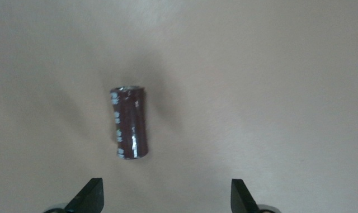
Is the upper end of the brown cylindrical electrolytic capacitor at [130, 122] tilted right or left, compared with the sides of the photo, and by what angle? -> 4° left
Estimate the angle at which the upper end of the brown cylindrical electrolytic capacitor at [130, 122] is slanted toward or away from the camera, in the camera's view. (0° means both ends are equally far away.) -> 12° toward
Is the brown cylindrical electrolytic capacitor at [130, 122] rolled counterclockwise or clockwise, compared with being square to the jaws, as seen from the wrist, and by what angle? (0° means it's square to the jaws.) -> 0°
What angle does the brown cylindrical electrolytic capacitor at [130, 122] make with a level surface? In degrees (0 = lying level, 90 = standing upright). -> 3°
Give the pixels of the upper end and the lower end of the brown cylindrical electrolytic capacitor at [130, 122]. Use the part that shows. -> [128, 86] and [132, 159]
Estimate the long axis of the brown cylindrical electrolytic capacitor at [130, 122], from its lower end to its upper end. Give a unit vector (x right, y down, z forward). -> (-0.03, -0.99, -0.14)
